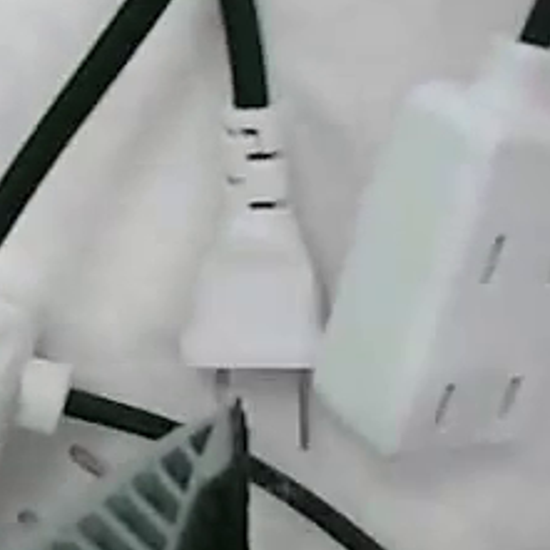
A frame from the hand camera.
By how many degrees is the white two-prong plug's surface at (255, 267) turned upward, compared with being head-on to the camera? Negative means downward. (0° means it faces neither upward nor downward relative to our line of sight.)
-24
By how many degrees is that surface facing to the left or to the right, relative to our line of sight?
1° right
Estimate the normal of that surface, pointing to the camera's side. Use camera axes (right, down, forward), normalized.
x=0.03, y=0.41, z=-0.91
